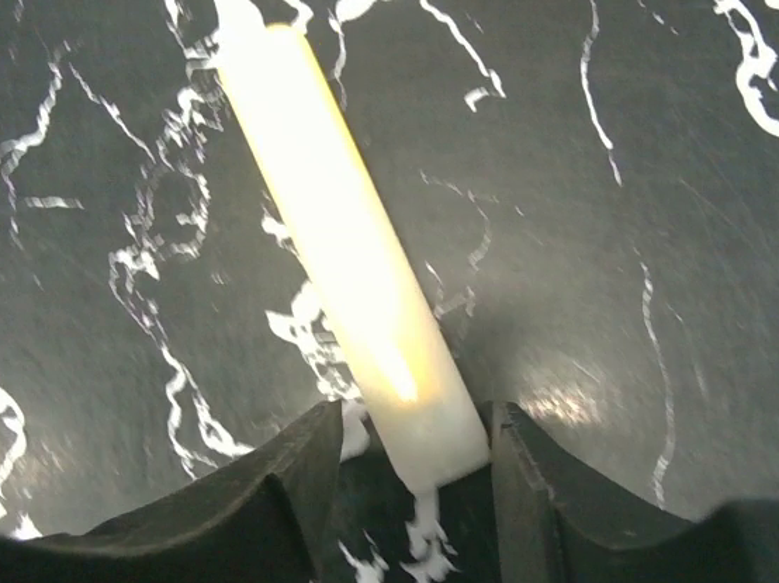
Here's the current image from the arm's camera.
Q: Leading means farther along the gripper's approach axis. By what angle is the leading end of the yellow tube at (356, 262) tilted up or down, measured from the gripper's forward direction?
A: 36° up
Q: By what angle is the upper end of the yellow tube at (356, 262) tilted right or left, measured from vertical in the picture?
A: 24° left
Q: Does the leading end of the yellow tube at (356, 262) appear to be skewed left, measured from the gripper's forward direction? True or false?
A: true
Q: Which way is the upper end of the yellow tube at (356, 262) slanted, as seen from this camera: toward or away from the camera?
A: away
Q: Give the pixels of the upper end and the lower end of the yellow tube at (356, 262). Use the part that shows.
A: (243, 14) and (455, 479)
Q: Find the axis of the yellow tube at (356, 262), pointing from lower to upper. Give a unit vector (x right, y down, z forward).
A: (-0.41, -0.90, 0.18)
